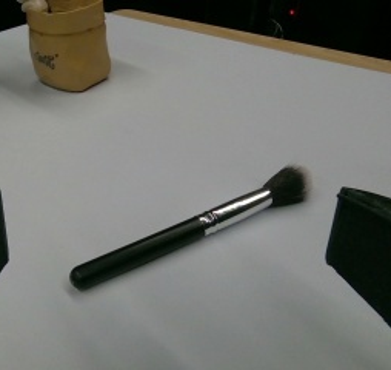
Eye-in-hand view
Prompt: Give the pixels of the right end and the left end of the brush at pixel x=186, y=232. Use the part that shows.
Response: x=307, y=180 and x=70, y=281

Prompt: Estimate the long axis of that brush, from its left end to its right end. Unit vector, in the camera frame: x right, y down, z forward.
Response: [0.85, -0.34, 0.40]

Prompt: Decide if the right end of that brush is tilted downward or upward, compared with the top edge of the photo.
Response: Upward.

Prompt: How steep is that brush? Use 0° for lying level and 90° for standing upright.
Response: 2 deg.

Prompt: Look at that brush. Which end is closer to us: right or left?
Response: The left end.

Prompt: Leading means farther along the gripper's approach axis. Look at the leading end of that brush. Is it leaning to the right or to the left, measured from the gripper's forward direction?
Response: To the right.

